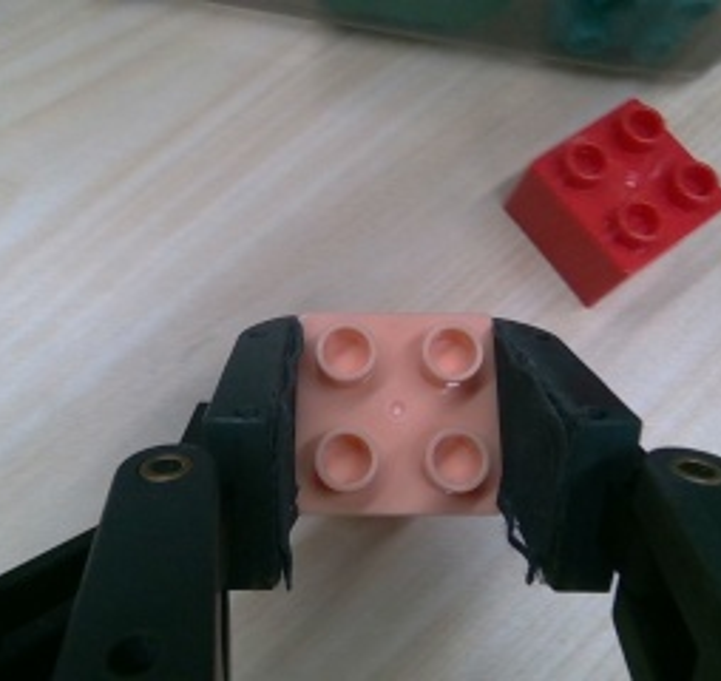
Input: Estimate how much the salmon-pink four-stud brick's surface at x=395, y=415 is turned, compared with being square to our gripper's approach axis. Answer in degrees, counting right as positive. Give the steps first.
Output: Normal (right, down, forward): x=0.02, y=-0.27, z=-0.96
Fingers: x=-0.03, y=-0.30, z=0.95
Result: -1
